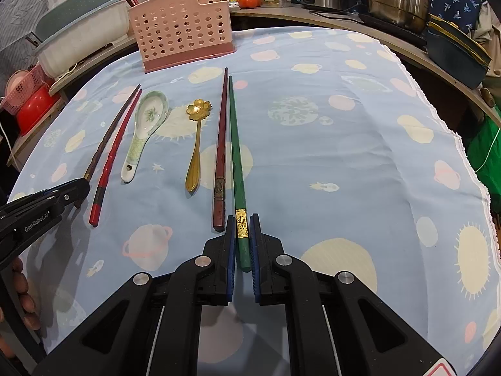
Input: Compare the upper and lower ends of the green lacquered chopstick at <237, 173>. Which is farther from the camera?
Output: the upper end
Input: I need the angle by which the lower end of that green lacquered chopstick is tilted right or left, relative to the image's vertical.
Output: 5 deg right
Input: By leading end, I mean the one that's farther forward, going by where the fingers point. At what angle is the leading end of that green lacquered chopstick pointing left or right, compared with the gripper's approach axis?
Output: 6 deg left
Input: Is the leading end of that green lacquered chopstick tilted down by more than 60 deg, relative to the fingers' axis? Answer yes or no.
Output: no
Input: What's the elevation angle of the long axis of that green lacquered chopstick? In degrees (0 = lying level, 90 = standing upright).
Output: 2 deg
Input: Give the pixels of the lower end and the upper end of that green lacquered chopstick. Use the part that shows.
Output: <246, 272> and <230, 75>
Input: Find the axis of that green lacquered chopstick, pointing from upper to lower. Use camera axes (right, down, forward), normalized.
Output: x=0.10, y=0.81, z=-0.57
